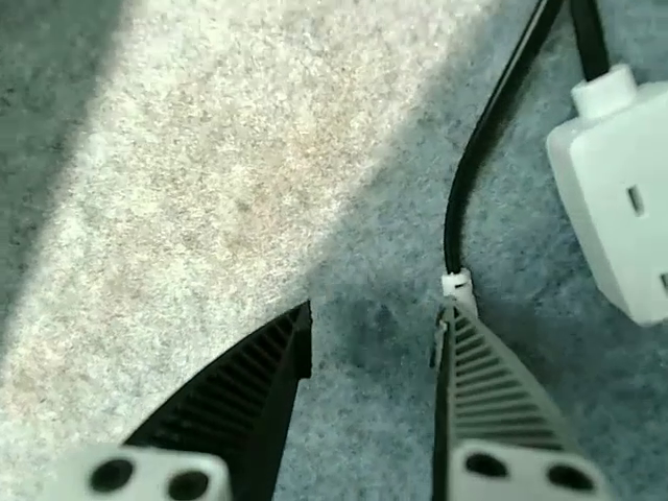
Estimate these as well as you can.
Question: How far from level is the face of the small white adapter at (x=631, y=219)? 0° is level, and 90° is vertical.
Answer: 3 degrees

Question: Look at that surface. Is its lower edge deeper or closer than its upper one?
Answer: deeper

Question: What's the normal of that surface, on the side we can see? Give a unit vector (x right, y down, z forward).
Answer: [-0.15, 0.34, -0.93]

